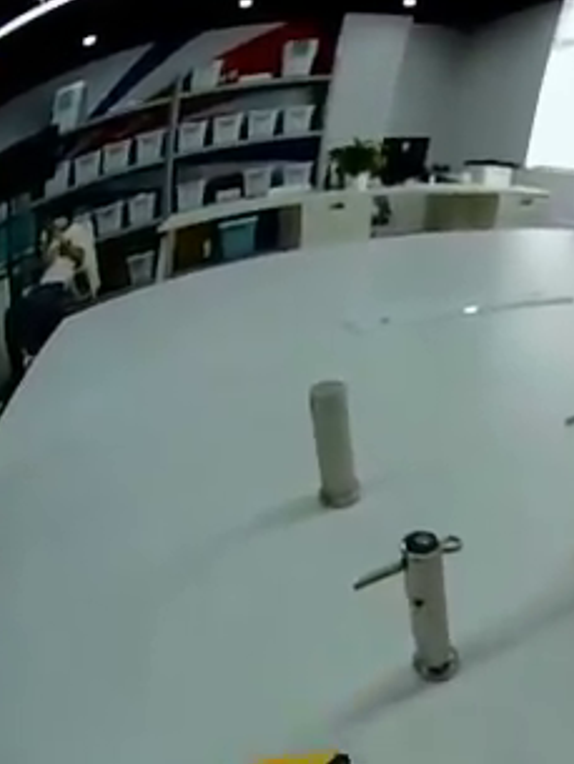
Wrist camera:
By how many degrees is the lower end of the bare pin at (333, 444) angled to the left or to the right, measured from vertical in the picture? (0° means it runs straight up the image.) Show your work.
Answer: Ends: lower (343, 507); upper (326, 380)
Result: 7° right
